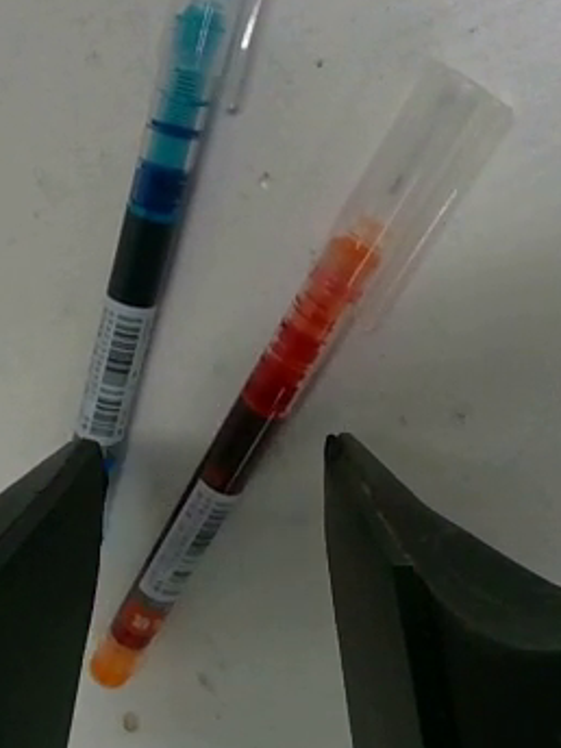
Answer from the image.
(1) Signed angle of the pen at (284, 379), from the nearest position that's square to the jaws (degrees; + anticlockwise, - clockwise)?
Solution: -32
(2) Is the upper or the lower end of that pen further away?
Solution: lower
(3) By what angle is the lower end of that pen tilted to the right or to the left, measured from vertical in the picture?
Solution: left by 33°
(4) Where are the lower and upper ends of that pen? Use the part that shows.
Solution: (91, 677) and (474, 83)
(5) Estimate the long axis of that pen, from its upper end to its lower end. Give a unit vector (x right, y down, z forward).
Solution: (-0.50, 0.78, 0.38)
